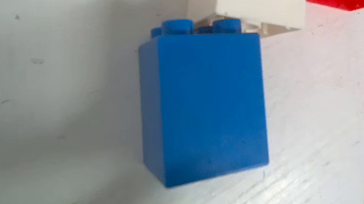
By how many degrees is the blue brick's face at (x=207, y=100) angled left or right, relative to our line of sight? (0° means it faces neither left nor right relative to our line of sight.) 19° right
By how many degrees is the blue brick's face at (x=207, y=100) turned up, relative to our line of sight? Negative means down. -2
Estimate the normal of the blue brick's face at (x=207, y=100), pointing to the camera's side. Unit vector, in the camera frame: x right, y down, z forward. [0.26, 0.04, -0.96]
